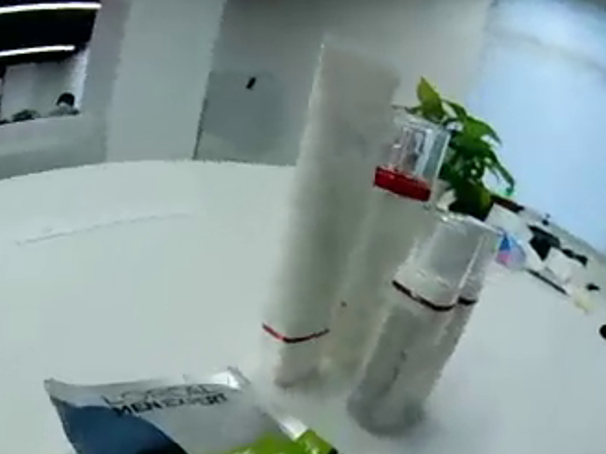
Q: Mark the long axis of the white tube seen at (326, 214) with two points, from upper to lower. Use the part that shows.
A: (369, 50) and (280, 384)
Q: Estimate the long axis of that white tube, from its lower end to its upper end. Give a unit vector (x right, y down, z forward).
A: x=0.23, y=-0.95, z=-0.20
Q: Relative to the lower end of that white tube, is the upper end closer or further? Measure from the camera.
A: closer
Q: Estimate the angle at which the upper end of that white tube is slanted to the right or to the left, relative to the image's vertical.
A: right by 15°
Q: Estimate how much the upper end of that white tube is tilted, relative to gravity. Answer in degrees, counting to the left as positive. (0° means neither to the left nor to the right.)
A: 0
